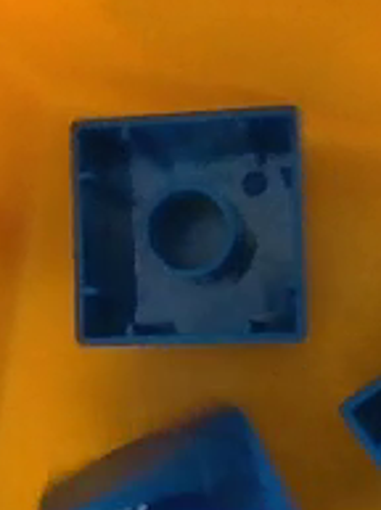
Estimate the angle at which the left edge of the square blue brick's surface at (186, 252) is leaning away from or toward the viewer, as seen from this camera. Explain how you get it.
Normal (right, down, forward): x=-0.16, y=-0.02, z=-0.99
Result: 9° away
